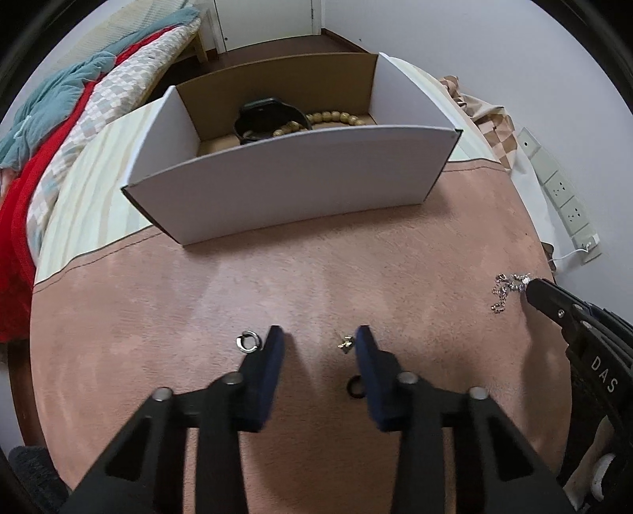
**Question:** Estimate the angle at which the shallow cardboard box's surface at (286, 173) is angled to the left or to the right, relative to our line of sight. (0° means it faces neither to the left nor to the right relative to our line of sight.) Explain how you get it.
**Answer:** Normal (right, down, forward): (0.19, 0.90, -0.39)
Result: 10 degrees to the right

